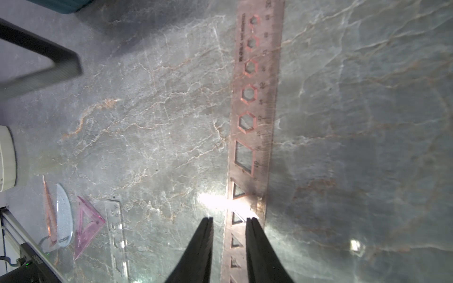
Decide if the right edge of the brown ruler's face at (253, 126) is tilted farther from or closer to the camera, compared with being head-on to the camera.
closer

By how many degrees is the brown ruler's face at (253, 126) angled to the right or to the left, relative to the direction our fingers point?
27 degrees left

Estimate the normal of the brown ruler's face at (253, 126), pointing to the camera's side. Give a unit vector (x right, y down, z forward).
(-0.44, 0.08, -0.90)

